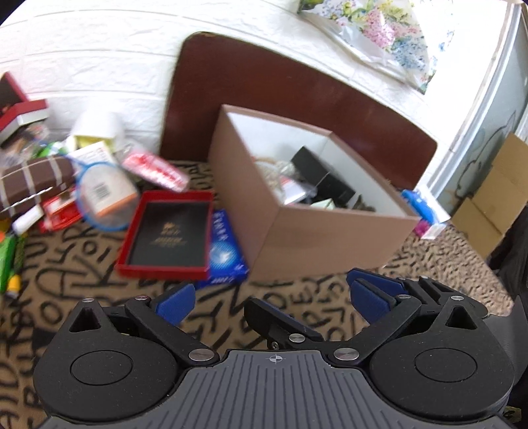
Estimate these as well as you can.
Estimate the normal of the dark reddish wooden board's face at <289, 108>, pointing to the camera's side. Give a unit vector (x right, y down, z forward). [0.34, 0.62, -0.71]
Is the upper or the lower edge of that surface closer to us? upper
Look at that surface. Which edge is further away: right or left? right
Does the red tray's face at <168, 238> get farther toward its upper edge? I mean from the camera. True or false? true
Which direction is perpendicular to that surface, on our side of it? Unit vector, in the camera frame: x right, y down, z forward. [0.11, -0.78, -0.62]
